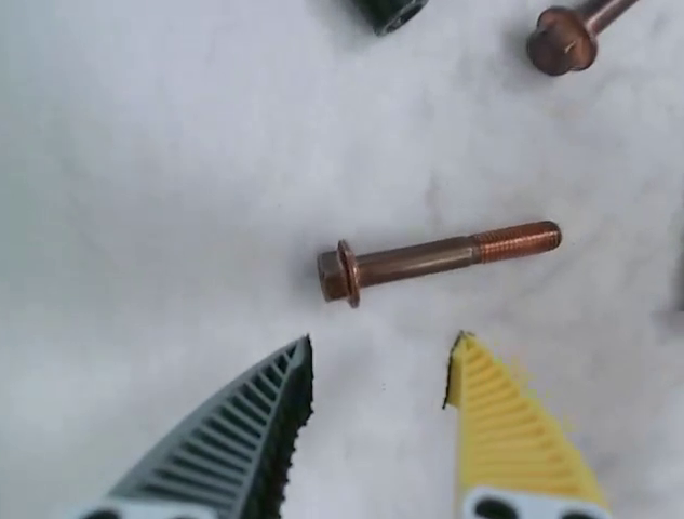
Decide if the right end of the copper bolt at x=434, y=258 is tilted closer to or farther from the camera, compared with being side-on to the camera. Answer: Farther.
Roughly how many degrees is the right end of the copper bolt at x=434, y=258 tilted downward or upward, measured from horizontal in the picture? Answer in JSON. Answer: {"direction": "up", "degrees": 11}
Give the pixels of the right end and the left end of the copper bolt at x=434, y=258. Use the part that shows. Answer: x=561, y=234 and x=319, y=279
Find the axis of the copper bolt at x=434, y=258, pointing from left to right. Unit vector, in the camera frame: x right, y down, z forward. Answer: (0.98, -0.18, 0.10)
